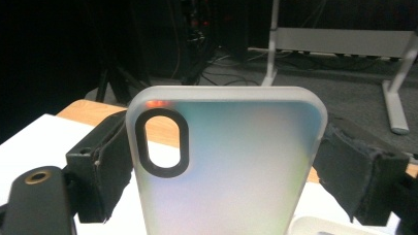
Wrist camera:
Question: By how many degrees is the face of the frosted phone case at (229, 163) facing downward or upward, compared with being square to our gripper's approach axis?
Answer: Down by 8°.

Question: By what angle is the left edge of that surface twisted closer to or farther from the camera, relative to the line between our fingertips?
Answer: Closer by 1°.

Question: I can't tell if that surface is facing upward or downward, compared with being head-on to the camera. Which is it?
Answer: Down.

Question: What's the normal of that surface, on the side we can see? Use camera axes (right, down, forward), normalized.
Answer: (0.06, 0.46, -0.88)

